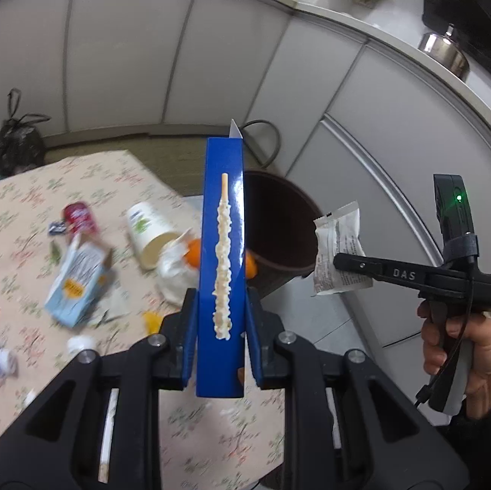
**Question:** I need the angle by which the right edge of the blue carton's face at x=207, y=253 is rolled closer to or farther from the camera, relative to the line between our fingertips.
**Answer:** 3 deg closer to the camera.

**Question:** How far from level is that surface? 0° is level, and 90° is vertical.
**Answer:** 24 deg.

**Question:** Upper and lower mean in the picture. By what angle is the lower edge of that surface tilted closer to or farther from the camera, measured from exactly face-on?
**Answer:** 17 deg closer to the camera.

